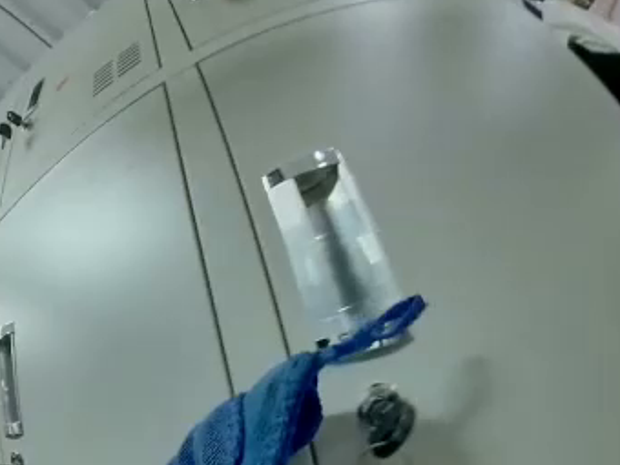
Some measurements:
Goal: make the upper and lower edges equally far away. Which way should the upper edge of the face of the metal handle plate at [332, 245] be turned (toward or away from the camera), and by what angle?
Turn it 23° toward the camera
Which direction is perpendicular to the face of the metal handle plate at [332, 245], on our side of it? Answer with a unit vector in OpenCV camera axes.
[-0.12, -0.43, -0.89]
